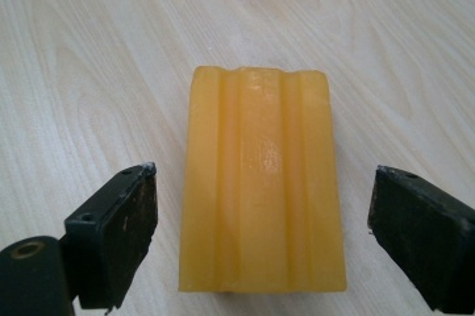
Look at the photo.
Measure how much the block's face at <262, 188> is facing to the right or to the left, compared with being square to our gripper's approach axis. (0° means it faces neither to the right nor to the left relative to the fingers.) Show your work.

Normal (right, down, forward): [0.05, -0.25, -0.97]
Fingers: [-0.01, -0.31, 0.95]
Result: Right by 2 deg

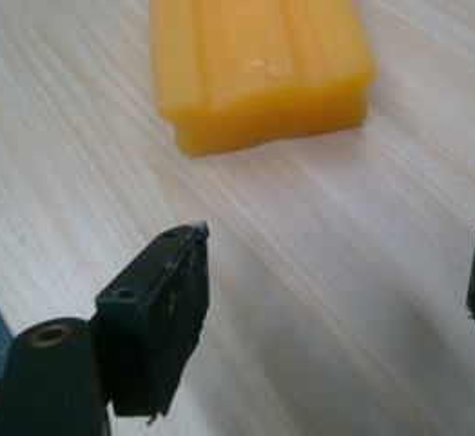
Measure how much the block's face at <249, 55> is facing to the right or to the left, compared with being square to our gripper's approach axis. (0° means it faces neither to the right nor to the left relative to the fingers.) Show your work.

Normal (right, down, forward): [-0.17, -0.35, -0.92]
Fingers: [0.14, -0.31, 0.94]
Result: Left by 2 deg

